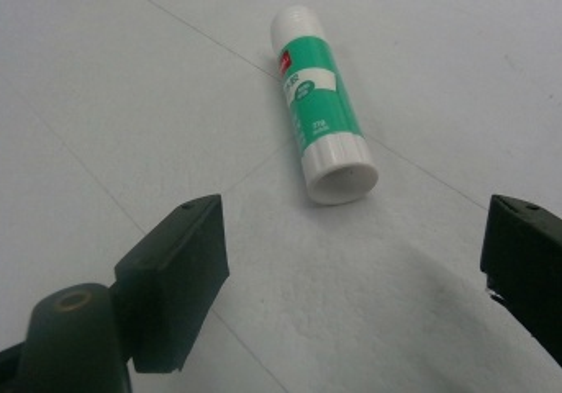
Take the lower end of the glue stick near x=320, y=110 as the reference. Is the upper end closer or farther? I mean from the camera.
Farther

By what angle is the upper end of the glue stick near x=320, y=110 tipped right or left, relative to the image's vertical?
Left by 15 degrees

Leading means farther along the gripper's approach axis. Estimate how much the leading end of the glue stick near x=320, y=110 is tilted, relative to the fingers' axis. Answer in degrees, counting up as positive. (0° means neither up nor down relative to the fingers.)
43

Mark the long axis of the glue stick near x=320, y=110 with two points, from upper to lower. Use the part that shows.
x=291, y=6 and x=345, y=203

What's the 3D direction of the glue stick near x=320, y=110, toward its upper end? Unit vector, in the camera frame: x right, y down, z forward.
x=-0.15, y=-0.85, z=0.50

